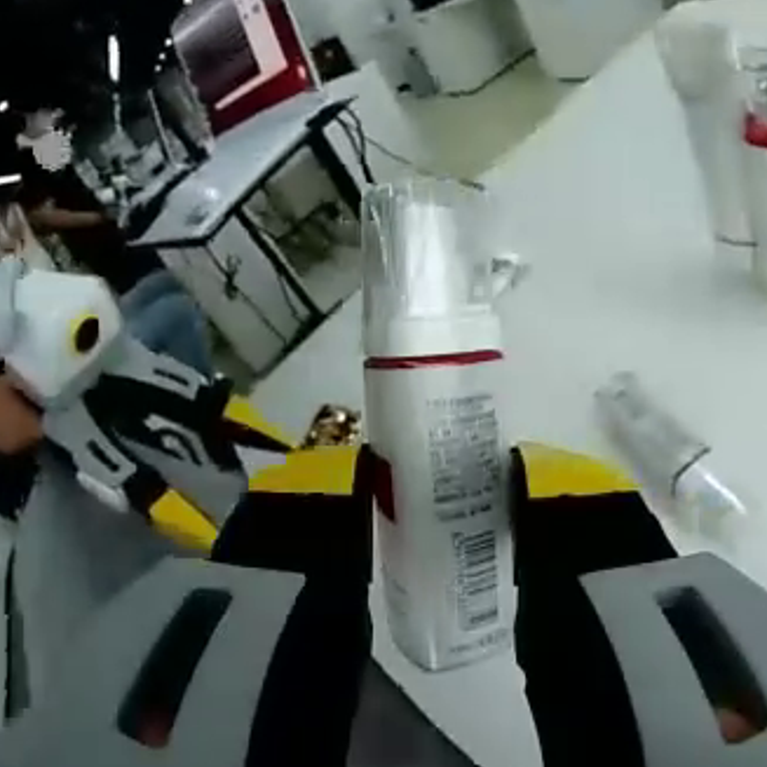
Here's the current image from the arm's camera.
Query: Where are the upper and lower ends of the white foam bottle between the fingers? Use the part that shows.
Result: (418,180) and (462,668)
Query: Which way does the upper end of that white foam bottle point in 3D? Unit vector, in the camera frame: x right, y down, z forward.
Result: x=-0.08, y=-0.98, z=-0.17
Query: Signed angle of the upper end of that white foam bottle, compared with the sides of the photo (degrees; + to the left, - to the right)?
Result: 5
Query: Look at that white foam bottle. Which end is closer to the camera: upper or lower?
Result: The upper end
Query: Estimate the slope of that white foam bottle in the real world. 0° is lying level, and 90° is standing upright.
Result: 48°
